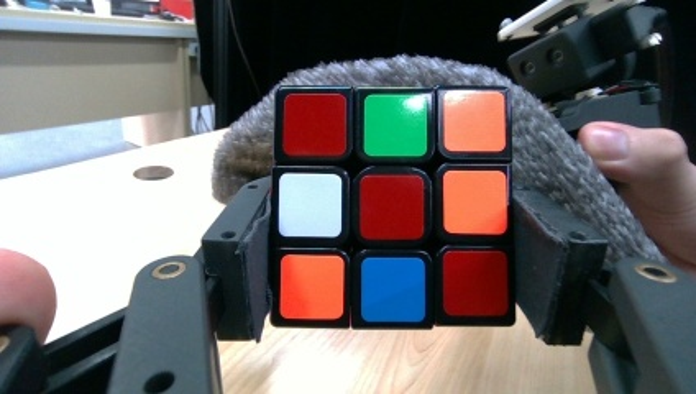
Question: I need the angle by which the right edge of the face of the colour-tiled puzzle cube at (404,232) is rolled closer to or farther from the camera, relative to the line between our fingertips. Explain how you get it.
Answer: Normal (right, down, forward): (-0.04, -0.04, -1.00)
Line between the fingertips: (1.00, 0.00, 0.00)
Result: 2° closer to the camera

